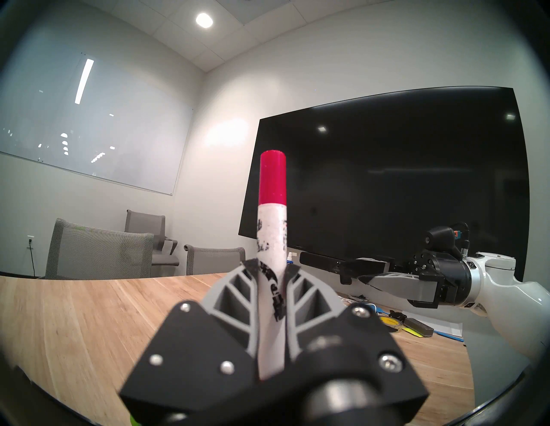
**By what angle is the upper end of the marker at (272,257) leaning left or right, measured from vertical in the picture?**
0 deg

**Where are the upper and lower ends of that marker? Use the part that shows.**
(271,150) and (273,379)

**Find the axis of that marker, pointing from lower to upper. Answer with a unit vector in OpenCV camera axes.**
[-0.01, -0.96, 0.27]

